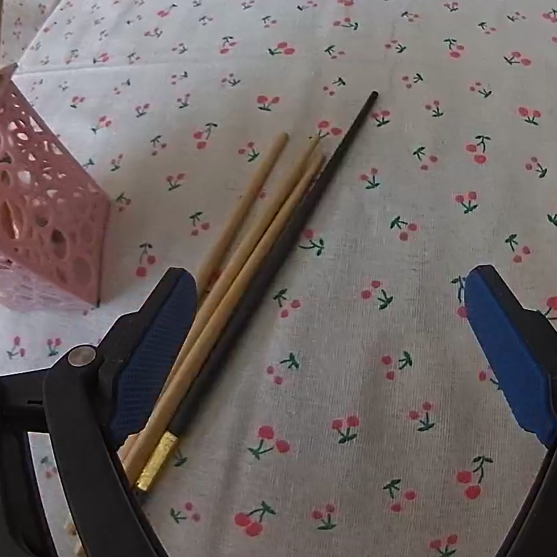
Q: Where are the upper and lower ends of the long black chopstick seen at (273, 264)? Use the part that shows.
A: (376, 91) and (171, 434)
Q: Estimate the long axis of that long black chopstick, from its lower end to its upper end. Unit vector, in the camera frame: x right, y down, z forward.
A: [0.49, -0.85, 0.19]
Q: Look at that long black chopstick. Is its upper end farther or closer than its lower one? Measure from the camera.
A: Farther.
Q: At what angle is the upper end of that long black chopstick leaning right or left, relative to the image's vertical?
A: Right by 31 deg.
